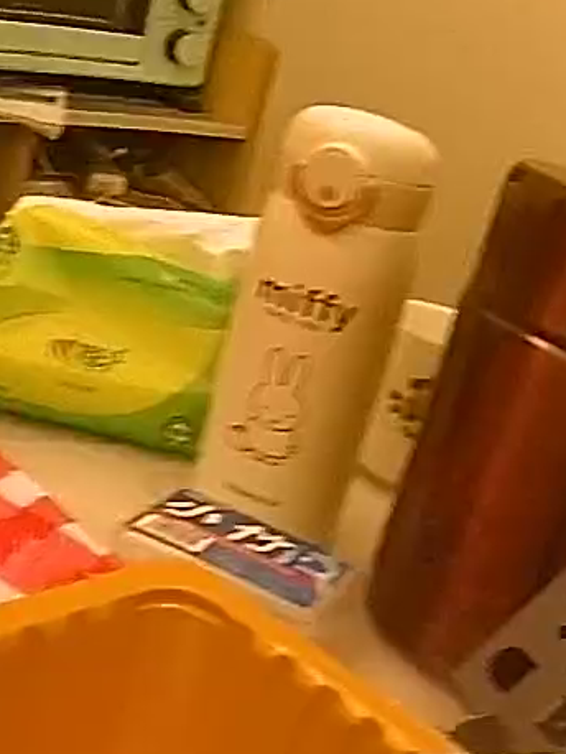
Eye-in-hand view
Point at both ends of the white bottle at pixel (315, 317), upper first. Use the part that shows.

(375, 115) and (254, 522)

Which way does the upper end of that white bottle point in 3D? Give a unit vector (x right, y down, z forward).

[0.27, -0.91, -0.32]

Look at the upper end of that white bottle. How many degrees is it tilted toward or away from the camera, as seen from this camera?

16° toward the camera

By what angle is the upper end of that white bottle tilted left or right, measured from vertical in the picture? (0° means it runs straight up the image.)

17° right

